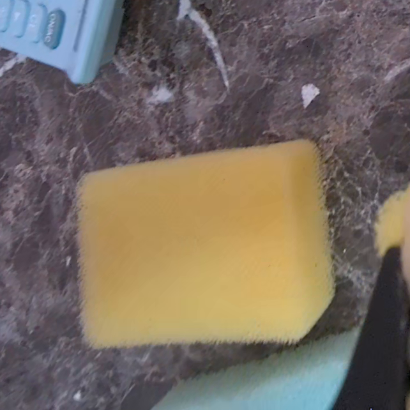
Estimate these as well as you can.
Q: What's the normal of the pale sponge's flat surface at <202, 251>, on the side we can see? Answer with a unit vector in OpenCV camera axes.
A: x=-0.59, y=0.22, z=-0.78
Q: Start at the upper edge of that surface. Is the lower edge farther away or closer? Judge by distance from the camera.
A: farther away
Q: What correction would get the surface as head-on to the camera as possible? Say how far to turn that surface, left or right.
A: turn it right by 38°
